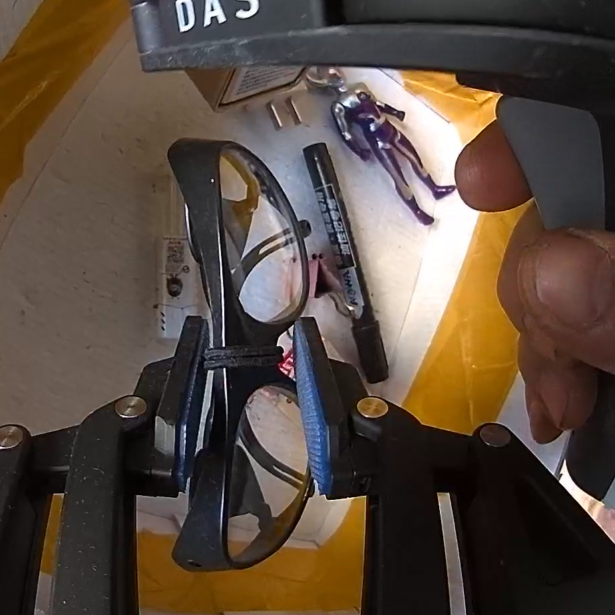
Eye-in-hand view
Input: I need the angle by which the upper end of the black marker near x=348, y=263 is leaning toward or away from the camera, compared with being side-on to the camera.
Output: toward the camera by 5°
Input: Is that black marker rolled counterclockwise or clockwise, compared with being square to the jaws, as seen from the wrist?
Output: counterclockwise
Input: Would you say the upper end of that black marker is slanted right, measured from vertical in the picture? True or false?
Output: false
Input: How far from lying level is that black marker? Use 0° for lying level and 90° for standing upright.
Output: 0°
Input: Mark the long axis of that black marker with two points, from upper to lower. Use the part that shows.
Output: x=311, y=145 and x=379, y=382
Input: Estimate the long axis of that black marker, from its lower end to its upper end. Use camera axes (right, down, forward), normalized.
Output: x=-0.27, y=-0.95, z=-0.16
